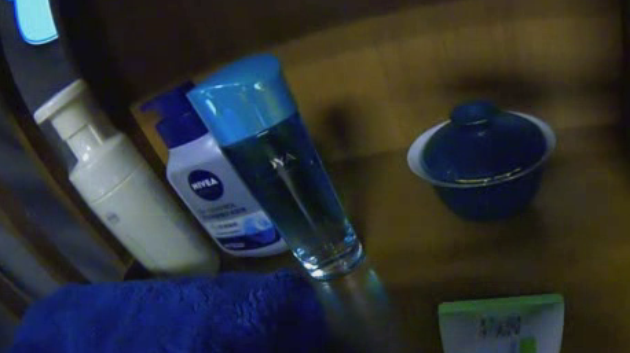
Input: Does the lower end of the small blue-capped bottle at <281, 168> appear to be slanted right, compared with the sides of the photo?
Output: Yes
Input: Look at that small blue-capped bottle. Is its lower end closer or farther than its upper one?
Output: Farther
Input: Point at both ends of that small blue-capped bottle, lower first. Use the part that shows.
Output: <343, 273> and <230, 63>
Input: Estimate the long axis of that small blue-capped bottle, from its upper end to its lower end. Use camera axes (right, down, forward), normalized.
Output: (0.36, 0.79, 0.50)
